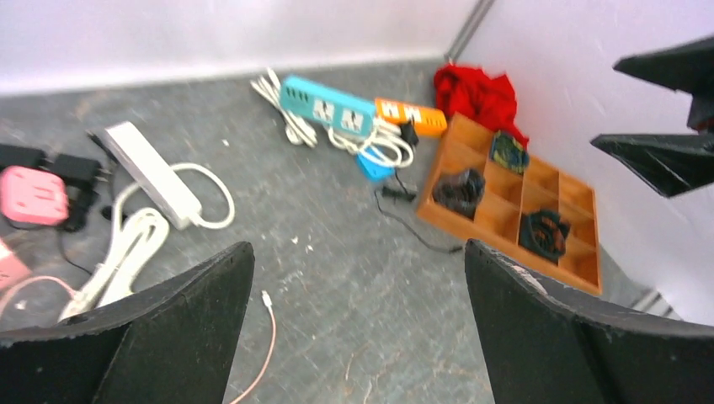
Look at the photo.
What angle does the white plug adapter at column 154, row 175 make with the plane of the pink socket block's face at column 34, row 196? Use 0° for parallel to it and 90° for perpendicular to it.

14 degrees

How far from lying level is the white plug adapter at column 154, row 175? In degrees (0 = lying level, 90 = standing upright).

3 degrees

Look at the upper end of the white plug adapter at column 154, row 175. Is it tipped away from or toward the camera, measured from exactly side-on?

Away

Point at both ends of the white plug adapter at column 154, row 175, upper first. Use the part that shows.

column 109, row 124 and column 194, row 221

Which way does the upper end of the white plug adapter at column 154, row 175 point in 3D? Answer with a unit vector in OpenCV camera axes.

[-0.69, -0.71, 0.13]

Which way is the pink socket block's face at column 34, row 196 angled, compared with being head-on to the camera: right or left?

Right

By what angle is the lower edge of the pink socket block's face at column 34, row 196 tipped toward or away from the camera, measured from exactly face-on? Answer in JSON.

{"direction": "toward", "degrees": 34}

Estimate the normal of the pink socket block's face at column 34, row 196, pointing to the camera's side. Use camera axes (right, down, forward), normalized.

[0.80, -0.50, -0.32]

